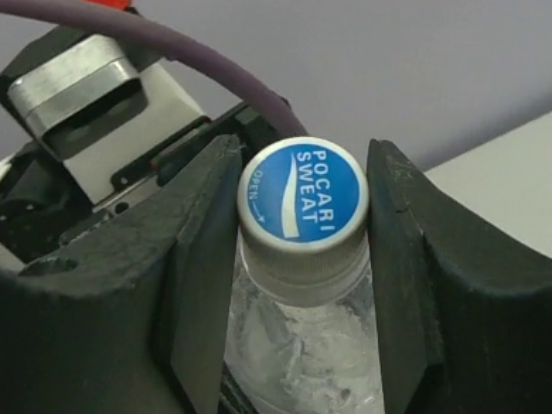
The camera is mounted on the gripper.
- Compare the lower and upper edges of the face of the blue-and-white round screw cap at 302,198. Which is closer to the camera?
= The lower edge.
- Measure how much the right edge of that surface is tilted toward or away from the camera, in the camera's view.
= Toward the camera by 2 degrees.
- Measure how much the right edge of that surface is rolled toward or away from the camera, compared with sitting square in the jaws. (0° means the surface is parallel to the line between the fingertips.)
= Toward the camera by 1 degree.
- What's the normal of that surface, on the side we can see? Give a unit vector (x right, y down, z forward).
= (-0.06, -0.36, -0.93)
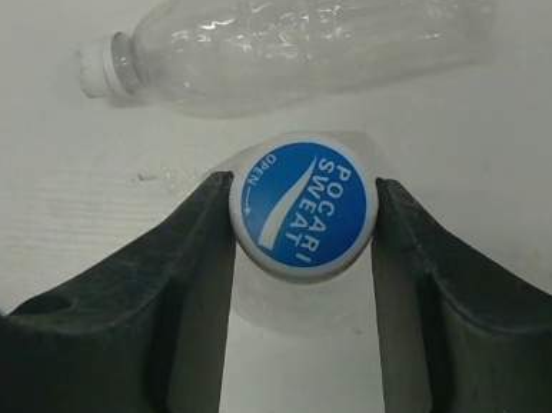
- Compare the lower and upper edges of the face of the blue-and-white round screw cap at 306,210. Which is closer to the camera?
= The lower edge.
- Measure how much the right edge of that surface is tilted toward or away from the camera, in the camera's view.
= 0 degrees.
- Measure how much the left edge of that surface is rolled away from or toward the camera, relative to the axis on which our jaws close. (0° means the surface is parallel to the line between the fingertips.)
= Toward the camera by 1 degree.
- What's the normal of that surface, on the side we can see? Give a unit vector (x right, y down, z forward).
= (-0.04, -0.20, -0.98)
